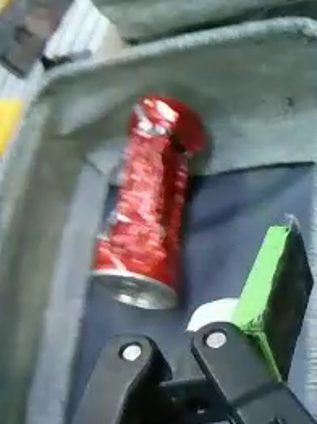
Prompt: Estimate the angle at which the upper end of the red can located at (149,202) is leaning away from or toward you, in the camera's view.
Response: away from me by 26 degrees

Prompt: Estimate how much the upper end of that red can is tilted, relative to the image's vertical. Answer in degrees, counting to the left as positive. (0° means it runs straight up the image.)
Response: -9

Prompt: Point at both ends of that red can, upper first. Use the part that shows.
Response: (168,98) and (136,307)

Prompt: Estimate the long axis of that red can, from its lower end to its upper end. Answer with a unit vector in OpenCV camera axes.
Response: [0.15, -0.90, 0.41]

